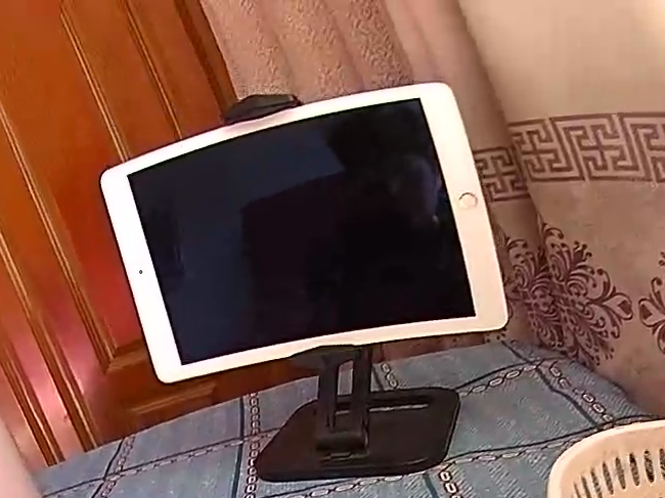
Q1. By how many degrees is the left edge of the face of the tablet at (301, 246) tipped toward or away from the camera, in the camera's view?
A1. 13 deg away

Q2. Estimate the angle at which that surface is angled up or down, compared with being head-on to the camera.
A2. 3 deg up

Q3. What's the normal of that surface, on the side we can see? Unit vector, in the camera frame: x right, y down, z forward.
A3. (-0.18, -0.05, -0.98)

